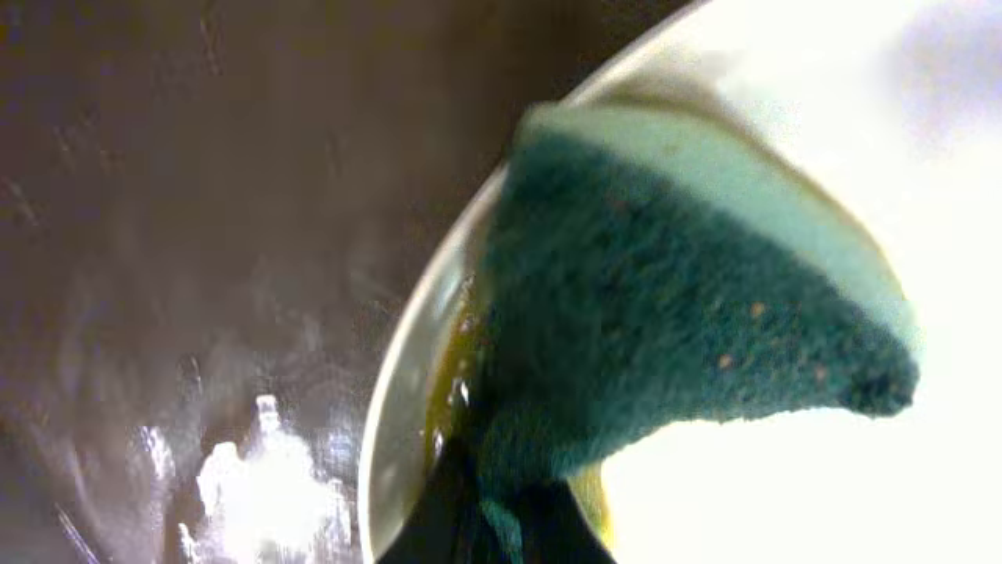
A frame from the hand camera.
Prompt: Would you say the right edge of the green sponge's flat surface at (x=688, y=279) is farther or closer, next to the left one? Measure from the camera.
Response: farther

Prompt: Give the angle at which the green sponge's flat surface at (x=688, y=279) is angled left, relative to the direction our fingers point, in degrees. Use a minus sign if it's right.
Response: -9

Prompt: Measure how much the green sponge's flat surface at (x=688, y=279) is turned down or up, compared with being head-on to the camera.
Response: 9 degrees down

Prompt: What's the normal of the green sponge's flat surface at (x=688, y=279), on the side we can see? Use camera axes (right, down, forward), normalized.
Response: x=0.15, y=0.14, z=-0.98

